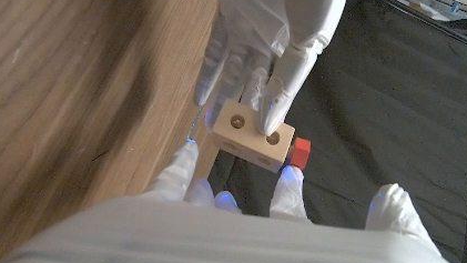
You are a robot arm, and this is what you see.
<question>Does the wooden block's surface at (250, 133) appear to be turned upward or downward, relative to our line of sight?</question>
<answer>upward</answer>
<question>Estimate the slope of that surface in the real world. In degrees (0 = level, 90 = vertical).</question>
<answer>90°</answer>
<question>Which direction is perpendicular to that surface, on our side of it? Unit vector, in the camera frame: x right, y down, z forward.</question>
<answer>(-0.04, -0.43, -0.90)</answer>
